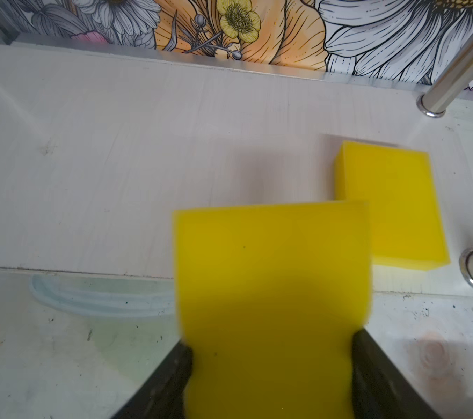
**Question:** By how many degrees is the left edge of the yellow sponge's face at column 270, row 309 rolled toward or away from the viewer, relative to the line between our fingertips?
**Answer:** 4° toward.

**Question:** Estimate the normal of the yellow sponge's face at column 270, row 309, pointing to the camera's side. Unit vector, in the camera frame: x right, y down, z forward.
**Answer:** [-0.09, -0.06, -0.99]

